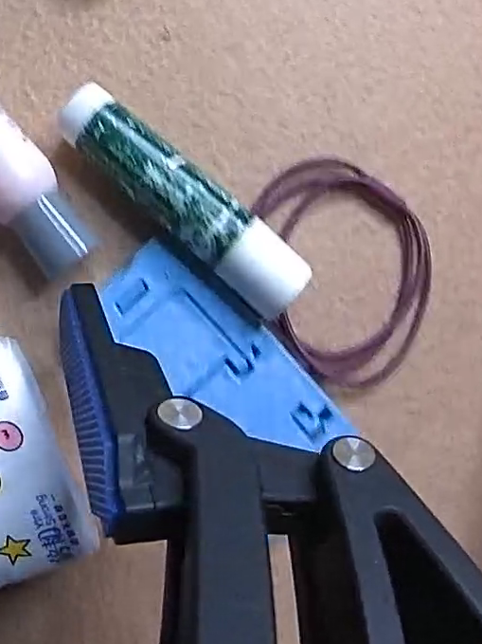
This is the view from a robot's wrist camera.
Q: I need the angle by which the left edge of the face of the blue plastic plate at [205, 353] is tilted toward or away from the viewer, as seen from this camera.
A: toward by 3 degrees
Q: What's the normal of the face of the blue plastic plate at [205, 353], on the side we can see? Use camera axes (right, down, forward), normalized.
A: [0.11, -0.01, -0.99]
